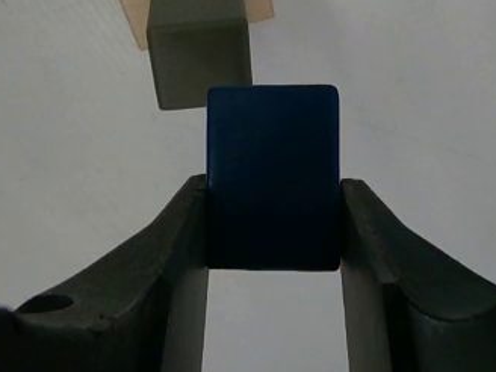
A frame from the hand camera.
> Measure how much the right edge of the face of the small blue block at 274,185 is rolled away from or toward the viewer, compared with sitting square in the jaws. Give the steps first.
Normal (right, down, forward): x=-0.10, y=0.05, z=-0.99
Line between the fingertips: x=1.00, y=0.01, z=-0.06
Result: Toward by 2 deg.
